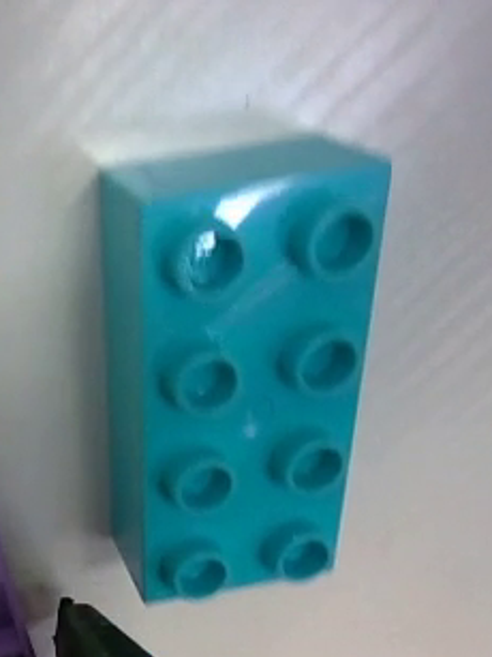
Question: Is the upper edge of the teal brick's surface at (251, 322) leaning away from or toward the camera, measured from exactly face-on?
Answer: Toward.

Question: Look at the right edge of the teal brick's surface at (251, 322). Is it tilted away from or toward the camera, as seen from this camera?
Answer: Away.

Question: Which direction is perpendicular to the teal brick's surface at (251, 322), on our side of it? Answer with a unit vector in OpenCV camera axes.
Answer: x=0.38, y=0.35, z=-0.86

